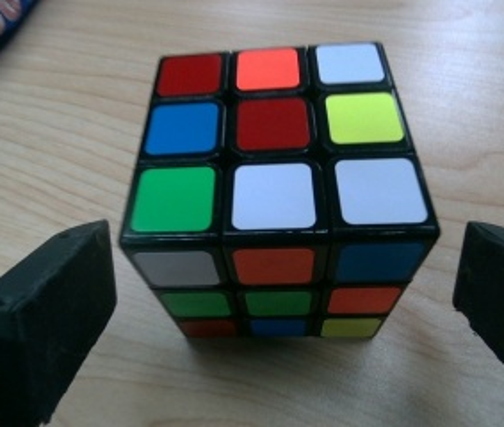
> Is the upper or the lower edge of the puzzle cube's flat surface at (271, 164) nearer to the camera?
the lower edge
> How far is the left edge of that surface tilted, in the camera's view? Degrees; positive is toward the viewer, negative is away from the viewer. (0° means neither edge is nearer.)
-3
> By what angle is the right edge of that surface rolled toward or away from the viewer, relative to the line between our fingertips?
5 deg toward the viewer
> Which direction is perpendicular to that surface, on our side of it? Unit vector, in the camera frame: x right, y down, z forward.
[-0.08, -0.53, -0.84]
